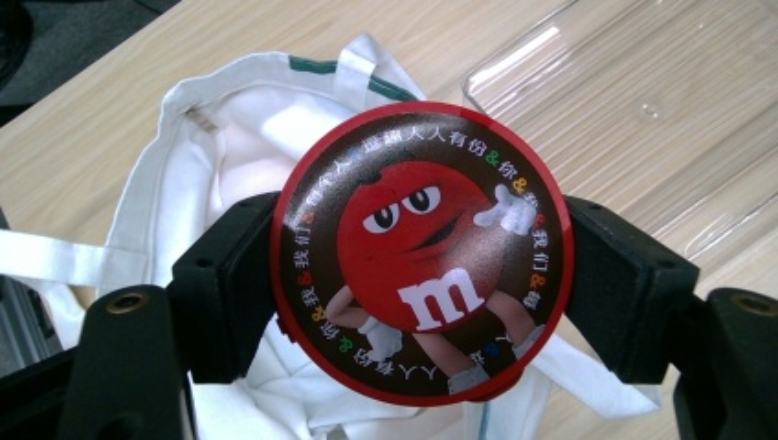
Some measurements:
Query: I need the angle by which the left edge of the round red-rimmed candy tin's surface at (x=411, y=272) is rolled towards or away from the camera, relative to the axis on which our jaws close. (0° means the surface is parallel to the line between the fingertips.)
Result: away by 2°
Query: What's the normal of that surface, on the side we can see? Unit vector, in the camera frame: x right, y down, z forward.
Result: x=-0.03, y=-0.01, z=-1.00
